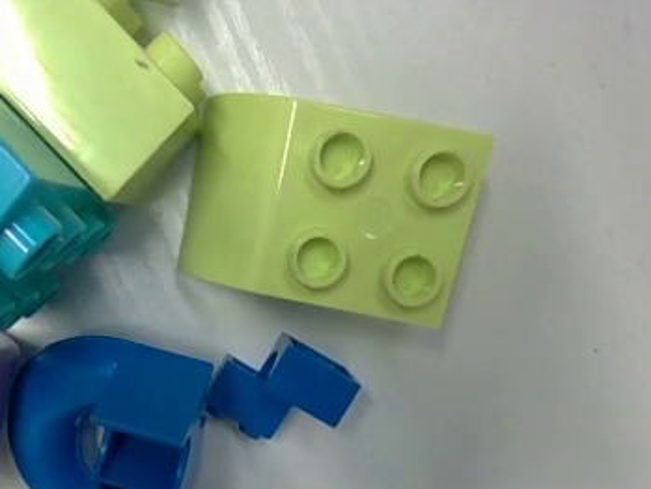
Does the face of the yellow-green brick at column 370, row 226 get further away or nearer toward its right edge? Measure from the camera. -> further away
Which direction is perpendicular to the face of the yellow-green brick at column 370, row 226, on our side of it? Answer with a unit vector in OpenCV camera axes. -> (0.10, 0.04, -0.99)
